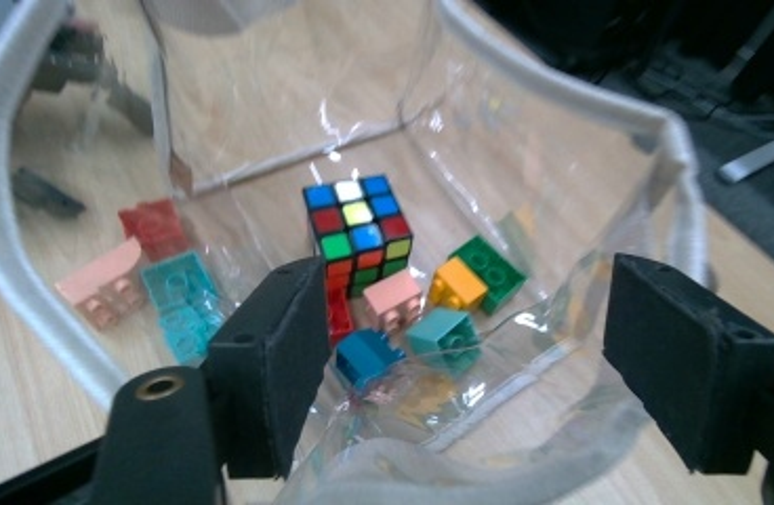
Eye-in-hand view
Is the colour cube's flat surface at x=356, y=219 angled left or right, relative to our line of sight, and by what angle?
Right by 3°
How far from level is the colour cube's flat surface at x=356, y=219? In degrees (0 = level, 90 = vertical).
1°
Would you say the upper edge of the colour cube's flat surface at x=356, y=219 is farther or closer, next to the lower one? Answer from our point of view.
Farther
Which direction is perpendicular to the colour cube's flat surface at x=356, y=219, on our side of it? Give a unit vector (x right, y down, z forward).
x=0.09, y=-0.54, z=-0.84
